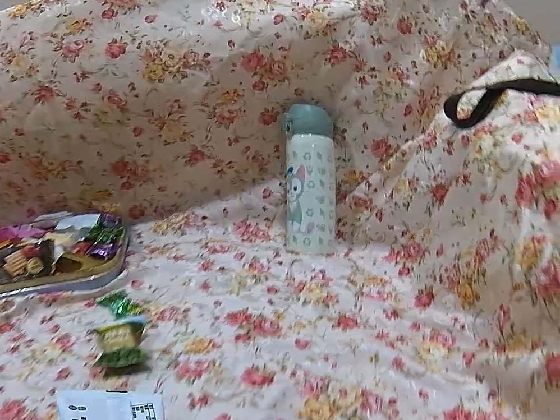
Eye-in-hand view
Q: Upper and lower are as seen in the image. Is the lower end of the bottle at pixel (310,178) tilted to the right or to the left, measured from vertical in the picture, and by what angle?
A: 2 degrees right
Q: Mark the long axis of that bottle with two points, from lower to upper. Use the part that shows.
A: (310,253) and (306,104)
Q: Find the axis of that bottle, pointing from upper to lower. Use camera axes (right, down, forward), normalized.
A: [-0.02, 1.00, -0.01]
